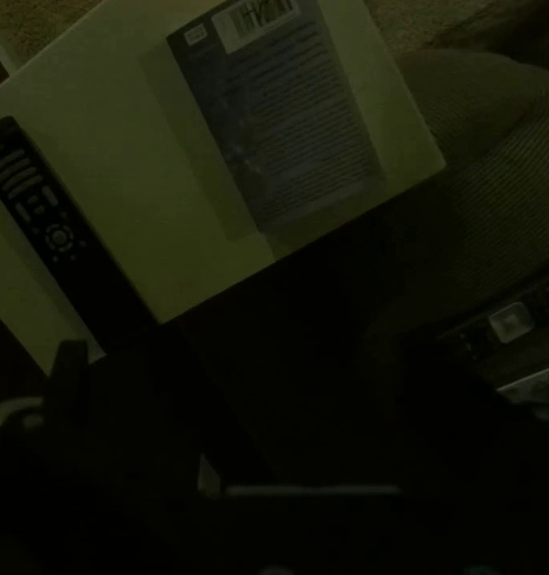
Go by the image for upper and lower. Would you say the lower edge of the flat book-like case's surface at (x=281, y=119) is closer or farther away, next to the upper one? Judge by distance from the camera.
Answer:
farther away
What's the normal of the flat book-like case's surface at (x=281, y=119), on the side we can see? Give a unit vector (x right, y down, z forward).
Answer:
x=0.03, y=0.42, z=-0.91
